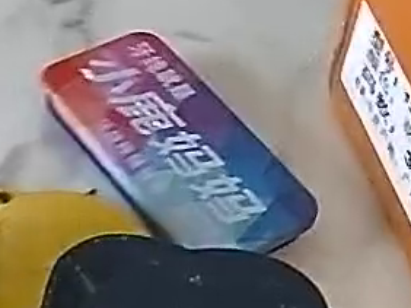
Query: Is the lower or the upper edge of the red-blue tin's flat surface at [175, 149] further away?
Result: upper
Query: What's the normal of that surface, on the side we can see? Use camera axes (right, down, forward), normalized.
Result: (0.12, -0.69, -0.71)
